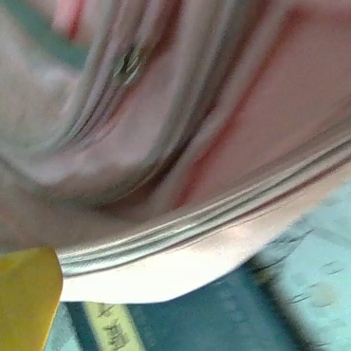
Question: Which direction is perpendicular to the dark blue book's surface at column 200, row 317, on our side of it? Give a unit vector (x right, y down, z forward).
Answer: x=-0.63, y=0.17, z=-0.76

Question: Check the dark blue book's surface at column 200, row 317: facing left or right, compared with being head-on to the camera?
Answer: left

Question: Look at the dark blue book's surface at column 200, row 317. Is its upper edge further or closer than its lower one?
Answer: closer

